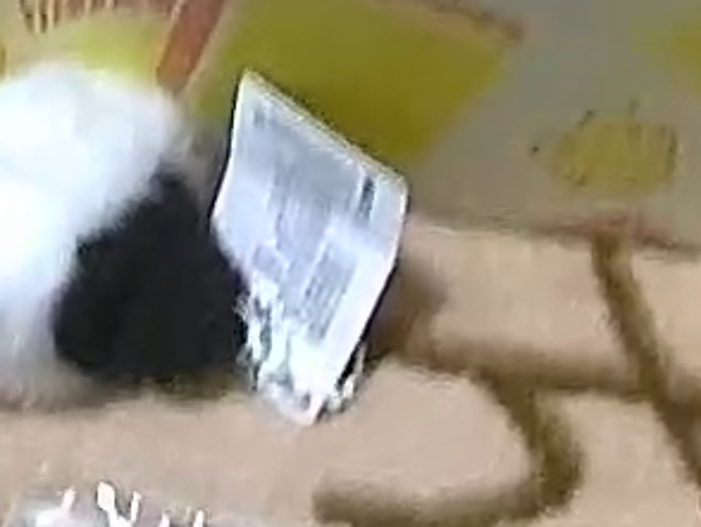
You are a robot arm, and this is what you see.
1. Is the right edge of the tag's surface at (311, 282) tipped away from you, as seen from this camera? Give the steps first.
Normal (right, down, forward): [-0.67, 0.08, -0.74]
Result: No
